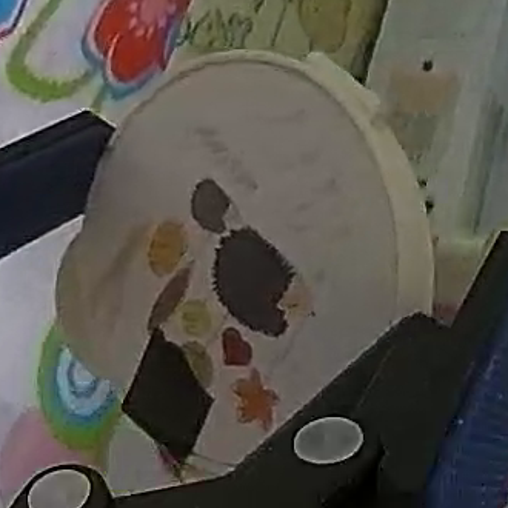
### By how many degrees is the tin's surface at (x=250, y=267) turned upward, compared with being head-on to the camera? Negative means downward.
4

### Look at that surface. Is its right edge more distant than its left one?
no

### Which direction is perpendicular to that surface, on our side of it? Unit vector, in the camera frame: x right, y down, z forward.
[-0.59, -0.07, -0.81]

